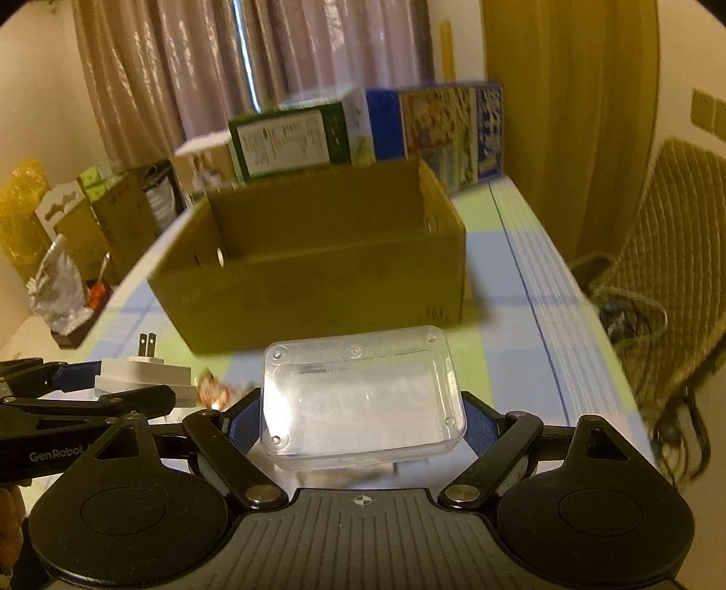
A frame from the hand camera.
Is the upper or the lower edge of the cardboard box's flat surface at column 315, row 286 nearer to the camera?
The upper edge.
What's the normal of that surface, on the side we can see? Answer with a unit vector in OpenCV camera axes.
(0.05, 0.66, -0.75)
